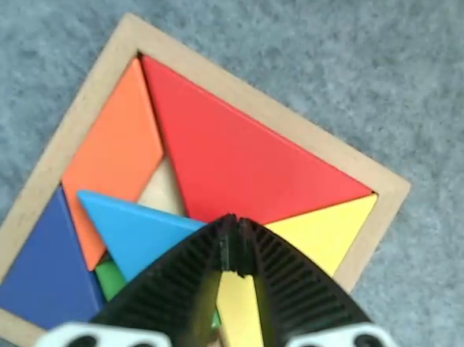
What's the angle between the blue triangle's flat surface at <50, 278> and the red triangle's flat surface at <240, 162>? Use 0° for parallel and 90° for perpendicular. 2 degrees
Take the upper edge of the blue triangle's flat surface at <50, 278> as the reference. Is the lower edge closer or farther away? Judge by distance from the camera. farther away
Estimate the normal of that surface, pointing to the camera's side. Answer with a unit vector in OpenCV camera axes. (0.00, 0.08, -1.00)
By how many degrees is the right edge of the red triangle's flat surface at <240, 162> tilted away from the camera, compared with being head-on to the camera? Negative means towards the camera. 3
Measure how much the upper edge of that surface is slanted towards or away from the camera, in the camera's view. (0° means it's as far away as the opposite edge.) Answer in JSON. {"direction": "towards", "degrees": 3}
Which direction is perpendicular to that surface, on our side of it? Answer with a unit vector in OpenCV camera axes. (0.03, 0.09, -1.00)
